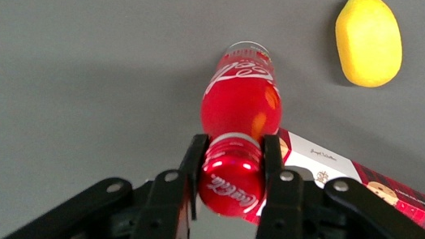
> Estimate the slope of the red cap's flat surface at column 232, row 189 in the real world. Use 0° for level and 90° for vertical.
6°
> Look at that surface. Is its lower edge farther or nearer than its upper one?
farther
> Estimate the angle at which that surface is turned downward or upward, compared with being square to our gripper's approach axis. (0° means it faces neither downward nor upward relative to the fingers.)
1° up
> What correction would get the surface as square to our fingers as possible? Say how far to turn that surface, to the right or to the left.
turn it 6° left
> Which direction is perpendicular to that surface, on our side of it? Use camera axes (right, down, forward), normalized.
(-0.02, 0.34, -0.94)
